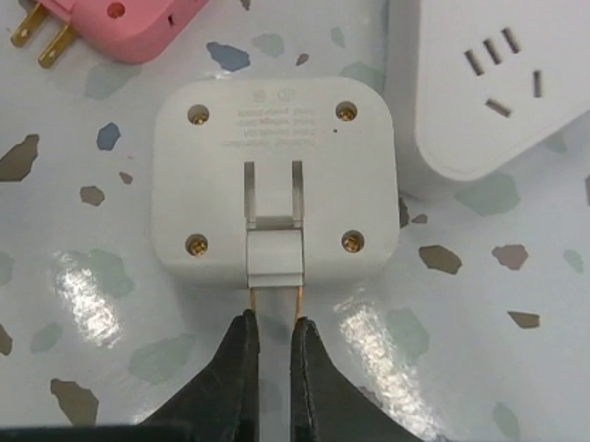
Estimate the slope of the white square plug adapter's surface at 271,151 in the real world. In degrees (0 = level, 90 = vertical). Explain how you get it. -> Normal (right, down, forward): [0.01, -0.26, -0.97]
Up: [0.02, -0.25, -0.97]
Result: 1 degree
